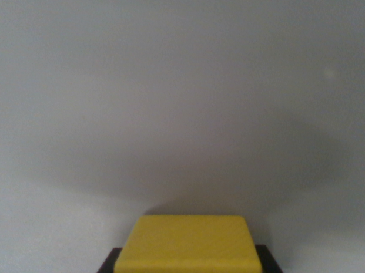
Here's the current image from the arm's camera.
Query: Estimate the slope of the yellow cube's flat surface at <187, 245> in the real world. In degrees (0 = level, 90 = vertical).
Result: 86°
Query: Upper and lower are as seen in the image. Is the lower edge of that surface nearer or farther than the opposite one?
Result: Nearer
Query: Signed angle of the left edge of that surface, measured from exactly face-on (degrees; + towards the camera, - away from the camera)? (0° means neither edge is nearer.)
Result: 1
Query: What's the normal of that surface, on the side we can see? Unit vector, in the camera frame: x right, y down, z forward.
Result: [0.01, -0.98, -0.18]
